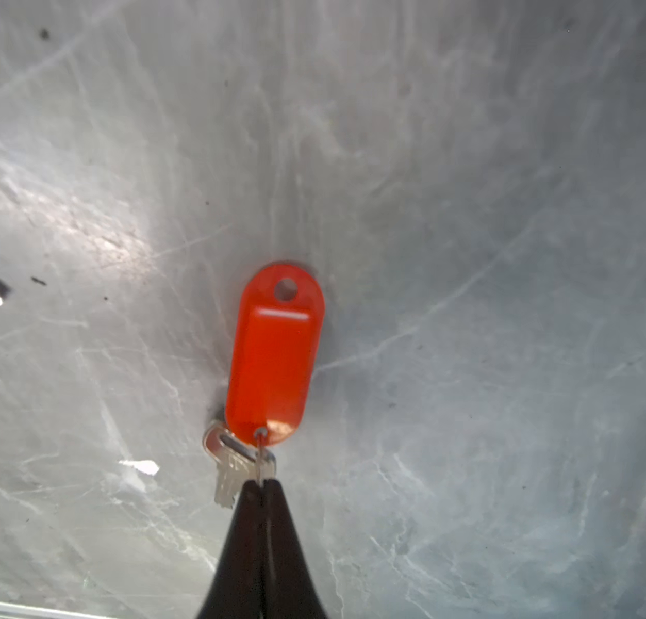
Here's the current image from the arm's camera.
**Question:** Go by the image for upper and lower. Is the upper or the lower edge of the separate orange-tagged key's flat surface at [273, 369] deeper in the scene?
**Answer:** the lower edge

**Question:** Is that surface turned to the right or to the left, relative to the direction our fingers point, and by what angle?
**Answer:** 6° to the right

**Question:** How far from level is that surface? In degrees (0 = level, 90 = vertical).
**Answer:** 14°

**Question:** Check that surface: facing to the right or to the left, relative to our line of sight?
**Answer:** to the right

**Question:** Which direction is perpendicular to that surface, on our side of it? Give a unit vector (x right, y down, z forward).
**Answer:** x=0.27, y=0.32, z=-0.91

